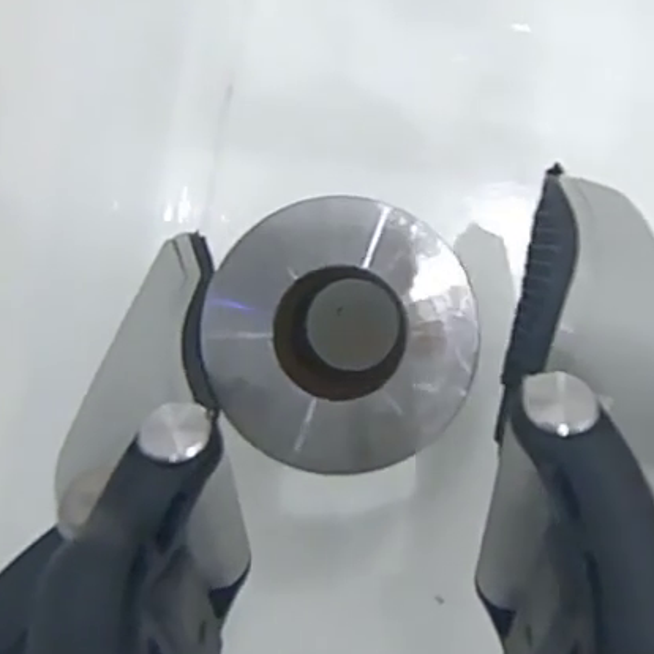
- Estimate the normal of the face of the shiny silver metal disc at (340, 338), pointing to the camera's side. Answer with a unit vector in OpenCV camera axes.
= x=-0.11, y=-0.01, z=-0.99
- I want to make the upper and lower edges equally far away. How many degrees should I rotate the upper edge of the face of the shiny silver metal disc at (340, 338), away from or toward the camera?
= turn it away from the camera by 1 degree
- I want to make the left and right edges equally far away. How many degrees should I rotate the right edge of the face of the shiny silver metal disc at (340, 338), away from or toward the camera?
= turn it away from the camera by 6 degrees
